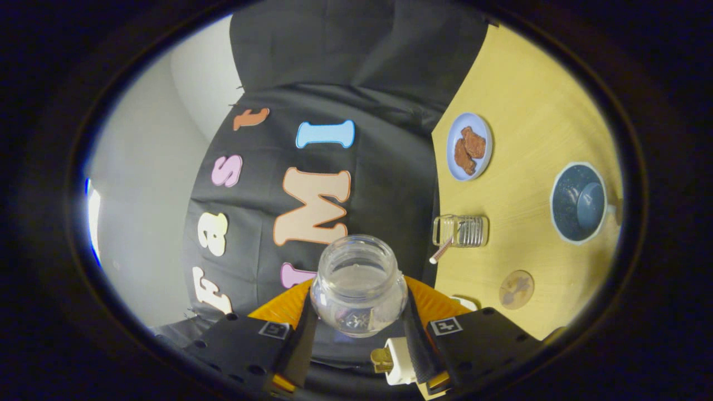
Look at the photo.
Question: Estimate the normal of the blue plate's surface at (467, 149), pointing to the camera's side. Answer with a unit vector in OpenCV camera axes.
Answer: [-0.99, -0.15, -0.01]

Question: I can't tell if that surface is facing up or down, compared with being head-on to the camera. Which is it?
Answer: Up

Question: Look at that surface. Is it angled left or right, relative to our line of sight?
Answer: Left

